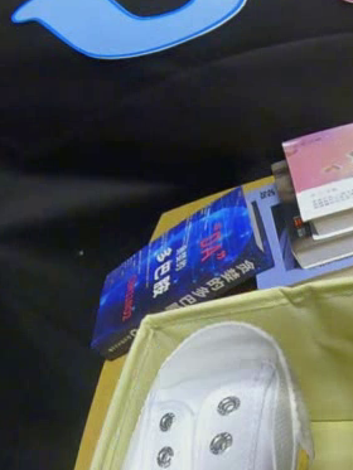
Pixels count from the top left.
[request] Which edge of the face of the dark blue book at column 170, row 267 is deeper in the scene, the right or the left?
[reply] Left.
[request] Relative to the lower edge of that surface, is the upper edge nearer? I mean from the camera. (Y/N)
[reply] N
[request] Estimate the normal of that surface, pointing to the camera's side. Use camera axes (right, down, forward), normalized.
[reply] [-0.67, -0.63, -0.40]
